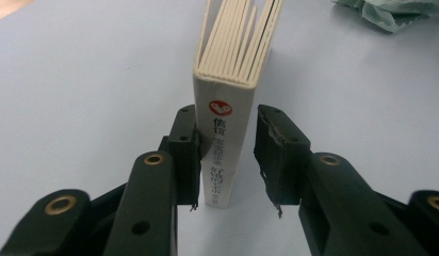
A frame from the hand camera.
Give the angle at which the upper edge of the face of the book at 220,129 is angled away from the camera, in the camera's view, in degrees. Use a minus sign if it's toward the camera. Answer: -50
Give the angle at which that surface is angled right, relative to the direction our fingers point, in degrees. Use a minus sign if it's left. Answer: -12
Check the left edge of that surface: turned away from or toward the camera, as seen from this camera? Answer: Away.
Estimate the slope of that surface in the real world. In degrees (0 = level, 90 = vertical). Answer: 82°.
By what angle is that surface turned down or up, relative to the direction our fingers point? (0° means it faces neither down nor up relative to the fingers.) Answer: Down by 33°.
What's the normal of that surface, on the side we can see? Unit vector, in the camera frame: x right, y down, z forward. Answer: [-0.17, 0.76, -0.63]
